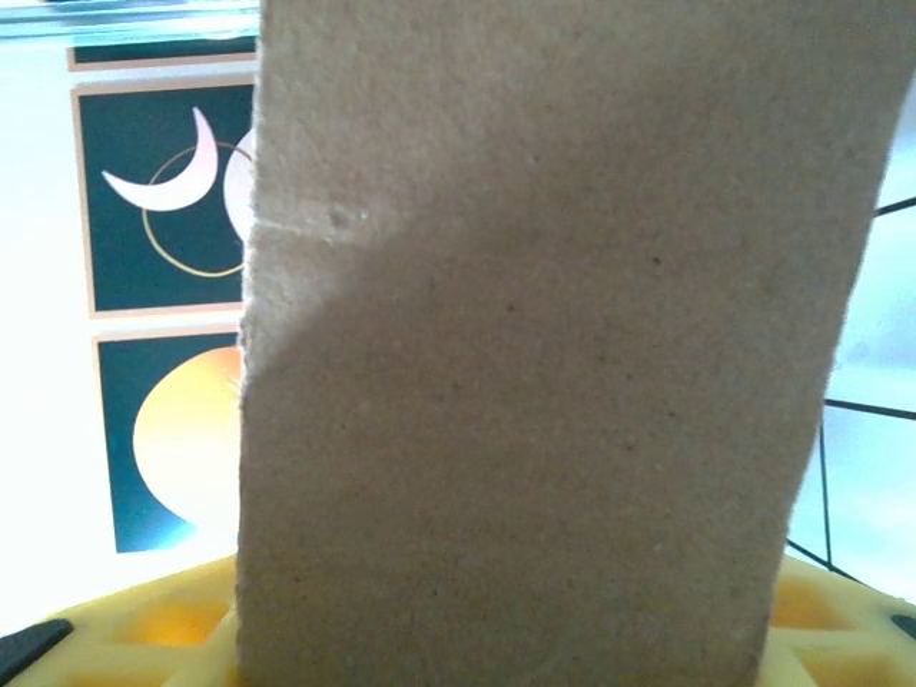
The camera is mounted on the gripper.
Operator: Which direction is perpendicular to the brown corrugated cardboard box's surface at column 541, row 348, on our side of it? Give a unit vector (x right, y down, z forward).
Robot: (-0.07, 0.06, -1.00)
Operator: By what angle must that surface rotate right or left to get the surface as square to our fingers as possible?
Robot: Turn it 3 degrees right
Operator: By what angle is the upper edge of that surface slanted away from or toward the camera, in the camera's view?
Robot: 4 degrees toward
